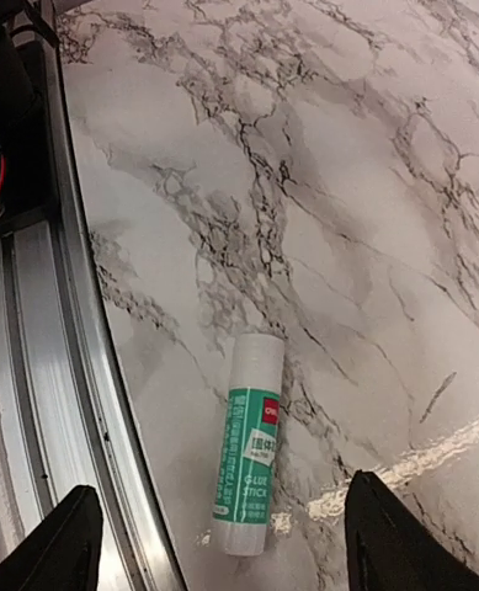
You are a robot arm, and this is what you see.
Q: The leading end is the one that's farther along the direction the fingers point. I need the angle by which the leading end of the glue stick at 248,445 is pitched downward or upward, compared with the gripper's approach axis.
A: Upward by 39 degrees
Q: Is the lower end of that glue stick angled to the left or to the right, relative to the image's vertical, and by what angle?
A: To the left by 6 degrees
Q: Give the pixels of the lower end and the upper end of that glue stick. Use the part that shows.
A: 235,555 and 259,334
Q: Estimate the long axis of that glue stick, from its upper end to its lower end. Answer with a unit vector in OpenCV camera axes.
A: [-0.10, 0.90, -0.43]
